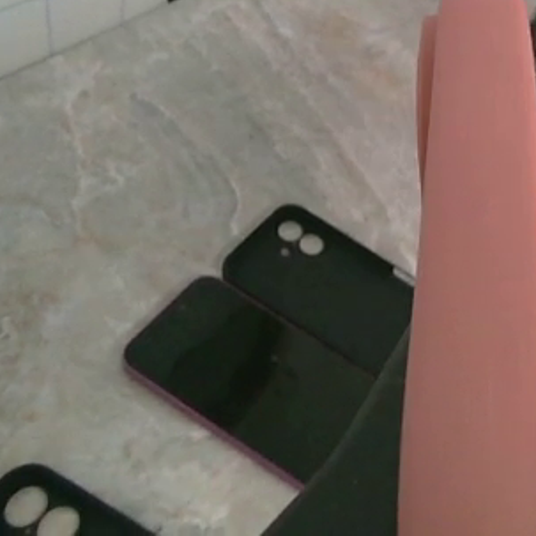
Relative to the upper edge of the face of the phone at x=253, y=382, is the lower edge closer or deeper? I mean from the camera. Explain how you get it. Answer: Normal (right, down, forward): (0.11, -0.56, -0.82)
Result: Closer.
